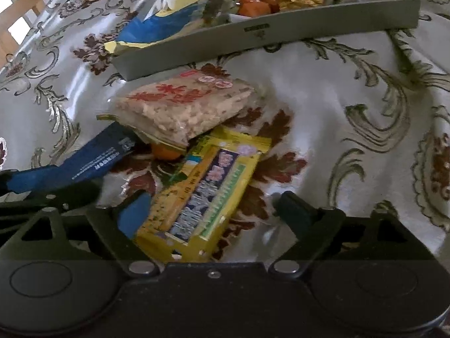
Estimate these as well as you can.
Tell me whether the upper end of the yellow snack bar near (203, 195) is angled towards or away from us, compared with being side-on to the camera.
away from us
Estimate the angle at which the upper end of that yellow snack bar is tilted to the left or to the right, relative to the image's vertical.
31 deg to the right
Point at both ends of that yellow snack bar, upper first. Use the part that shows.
(245, 124) and (160, 264)
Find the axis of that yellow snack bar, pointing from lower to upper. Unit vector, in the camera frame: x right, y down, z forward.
x=0.45, y=-0.78, z=0.43
